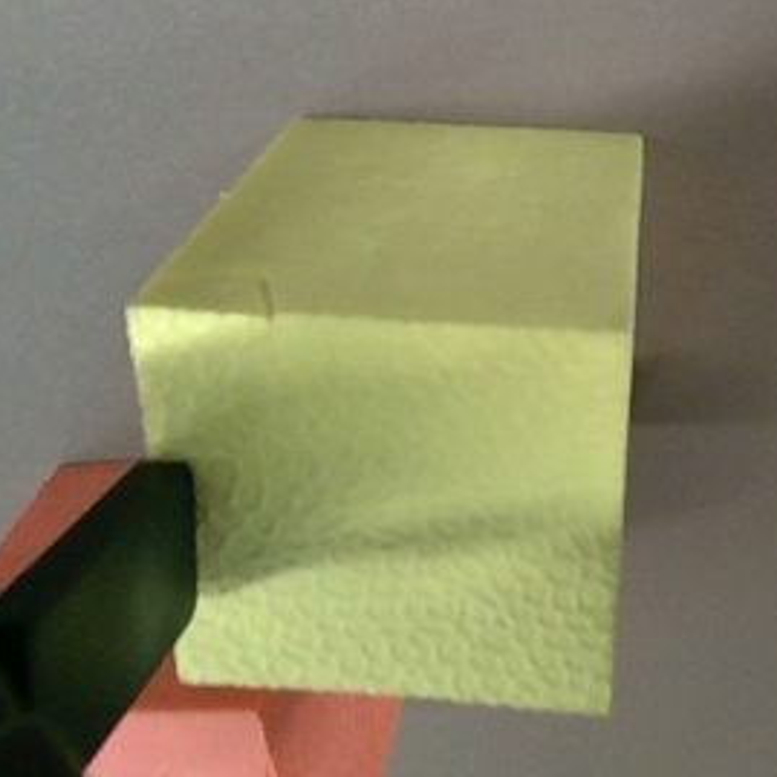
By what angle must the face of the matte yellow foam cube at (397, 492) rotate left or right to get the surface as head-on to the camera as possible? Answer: Turn it right by 14°
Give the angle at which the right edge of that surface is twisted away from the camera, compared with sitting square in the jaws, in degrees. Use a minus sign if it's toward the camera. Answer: -3
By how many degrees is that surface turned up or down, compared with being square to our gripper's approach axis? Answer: Down by 15°
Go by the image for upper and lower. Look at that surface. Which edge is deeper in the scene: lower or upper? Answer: Lower
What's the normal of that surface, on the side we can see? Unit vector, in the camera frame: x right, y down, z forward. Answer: (-0.20, 0.56, -0.80)
